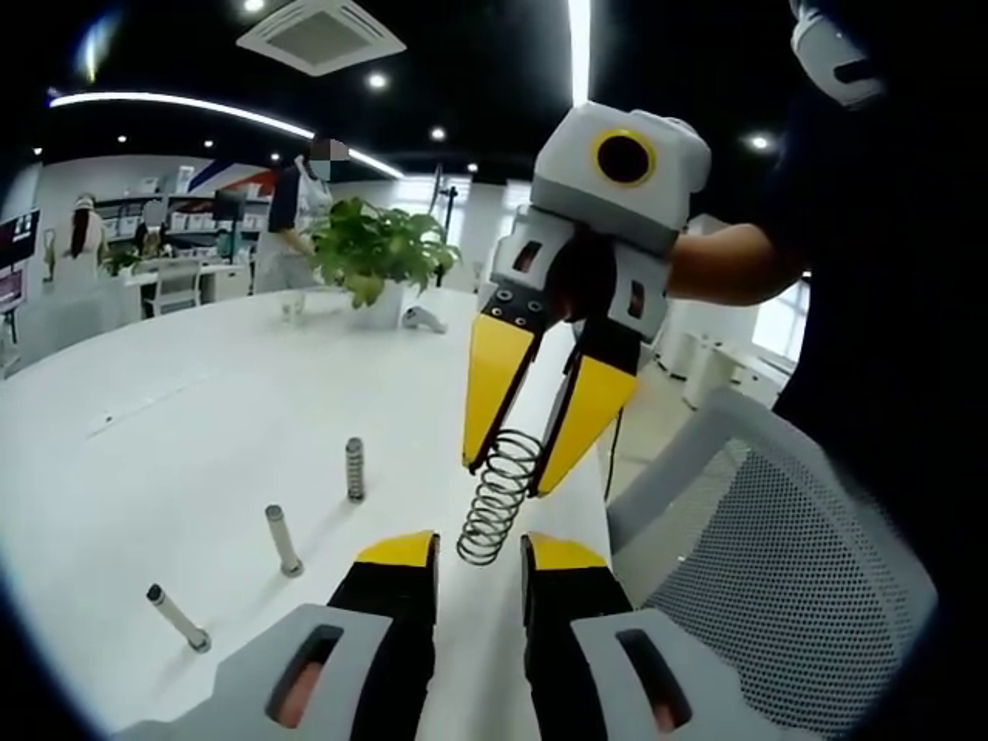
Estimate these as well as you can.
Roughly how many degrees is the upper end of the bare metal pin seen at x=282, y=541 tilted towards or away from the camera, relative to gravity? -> 1 degree towards
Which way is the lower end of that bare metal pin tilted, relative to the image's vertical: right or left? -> Right
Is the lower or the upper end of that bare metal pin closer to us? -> Upper
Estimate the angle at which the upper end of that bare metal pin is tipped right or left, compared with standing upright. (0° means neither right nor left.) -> 1 degree right
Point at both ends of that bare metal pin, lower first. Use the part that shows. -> x=295, y=576 and x=272, y=505
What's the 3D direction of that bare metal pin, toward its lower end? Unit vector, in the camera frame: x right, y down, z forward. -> x=-0.20, y=0.93, z=0.31
